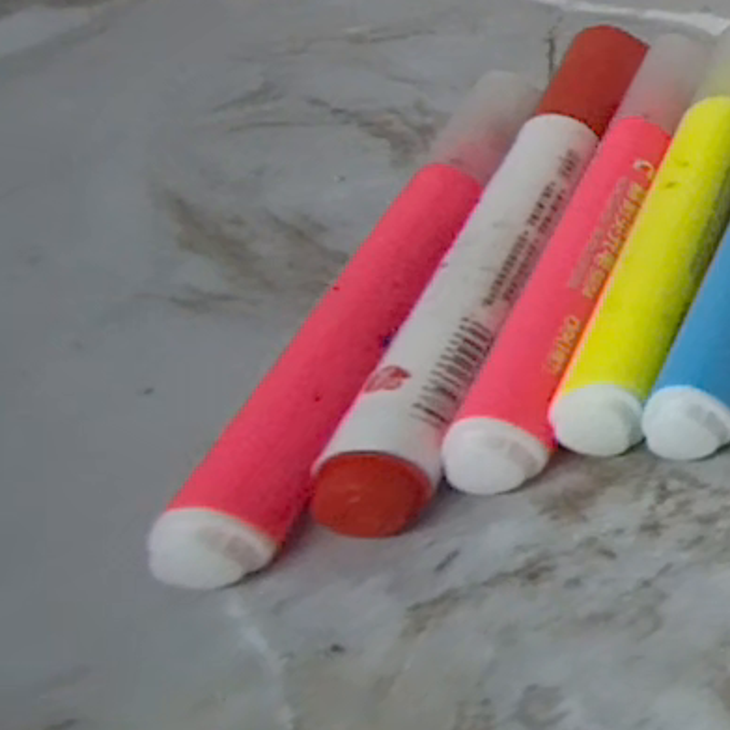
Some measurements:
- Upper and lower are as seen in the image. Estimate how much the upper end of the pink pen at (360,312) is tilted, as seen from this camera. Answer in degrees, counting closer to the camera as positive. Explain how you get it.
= Ends: upper (517,76); lower (179,586)
Axis, lower to upper (right, down, forward): x=0.32, y=-0.68, z=0.66
Result: -44
